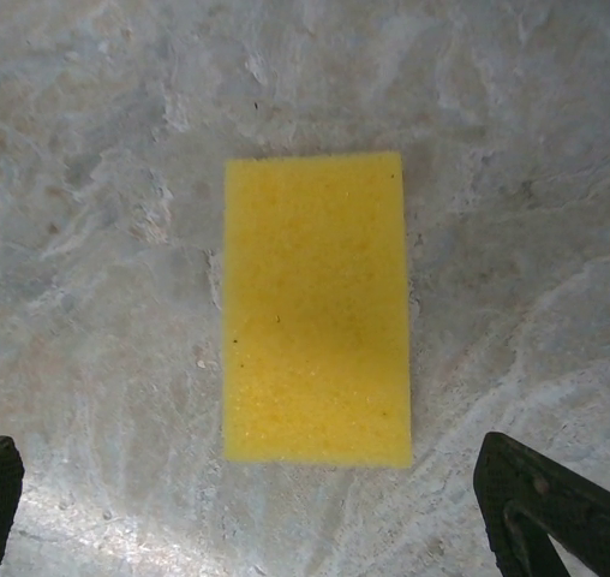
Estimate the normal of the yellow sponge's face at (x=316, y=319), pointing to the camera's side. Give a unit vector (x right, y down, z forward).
[-0.02, -0.10, -0.99]

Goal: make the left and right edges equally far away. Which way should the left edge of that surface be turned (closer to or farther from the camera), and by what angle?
0°

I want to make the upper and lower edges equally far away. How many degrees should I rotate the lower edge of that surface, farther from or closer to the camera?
Turn it 2° farther from the camera

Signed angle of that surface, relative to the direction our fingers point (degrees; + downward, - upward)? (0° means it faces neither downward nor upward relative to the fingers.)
-32

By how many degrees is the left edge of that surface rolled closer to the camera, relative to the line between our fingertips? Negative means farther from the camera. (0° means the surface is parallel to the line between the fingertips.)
-8

